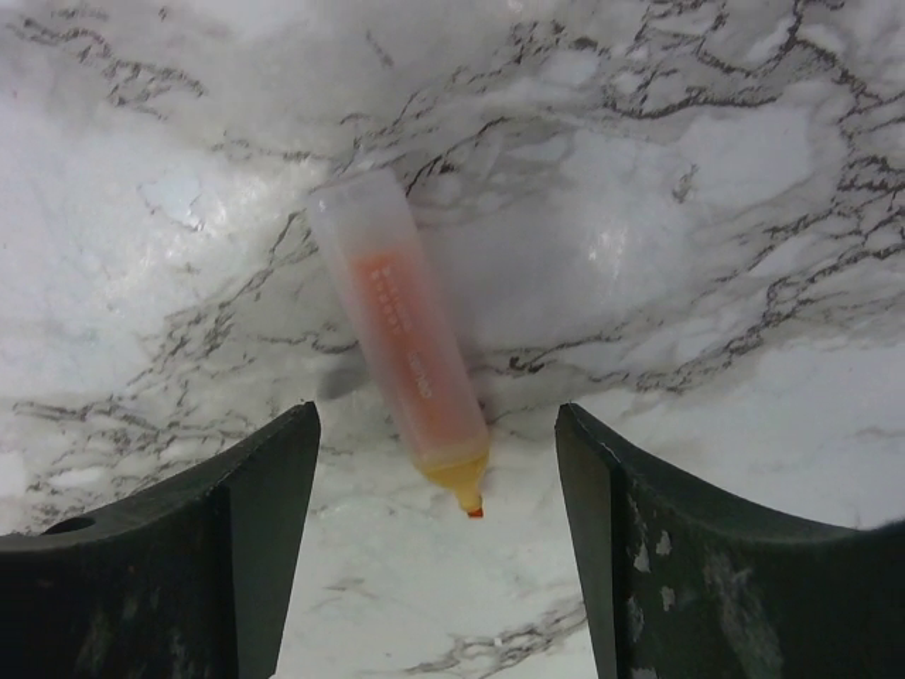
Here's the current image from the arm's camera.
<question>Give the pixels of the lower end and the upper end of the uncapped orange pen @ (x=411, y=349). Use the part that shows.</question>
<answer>(x=482, y=515) and (x=340, y=180)</answer>
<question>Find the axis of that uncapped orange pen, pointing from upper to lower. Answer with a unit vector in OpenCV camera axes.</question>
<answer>(0.35, 0.88, 0.31)</answer>
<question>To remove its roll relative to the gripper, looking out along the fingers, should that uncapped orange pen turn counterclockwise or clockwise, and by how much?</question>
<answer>turn it clockwise by 22°</answer>
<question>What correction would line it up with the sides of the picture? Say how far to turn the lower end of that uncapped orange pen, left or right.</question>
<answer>turn it left by 23°</answer>
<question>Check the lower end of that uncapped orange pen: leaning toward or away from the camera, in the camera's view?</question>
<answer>away</answer>
